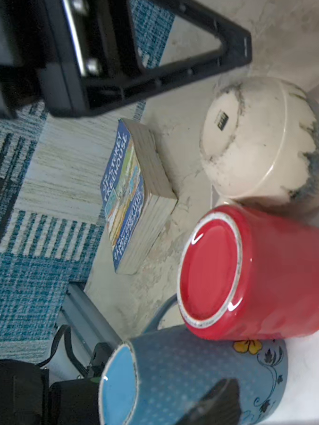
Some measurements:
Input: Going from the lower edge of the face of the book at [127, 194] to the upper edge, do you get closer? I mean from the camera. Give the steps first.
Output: Normal (right, down, forward): [-0.93, -0.15, -0.33]
Result: No
